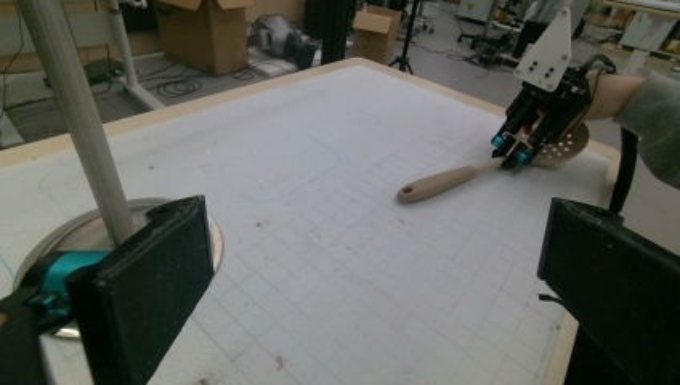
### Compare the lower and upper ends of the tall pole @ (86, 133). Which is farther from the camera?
the lower end

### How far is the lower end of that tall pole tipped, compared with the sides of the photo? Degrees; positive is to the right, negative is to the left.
19

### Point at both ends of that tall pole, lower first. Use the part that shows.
(124, 242) and (39, 0)

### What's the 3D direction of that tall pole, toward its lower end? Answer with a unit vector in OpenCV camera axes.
[-0.10, 0.81, 0.57]

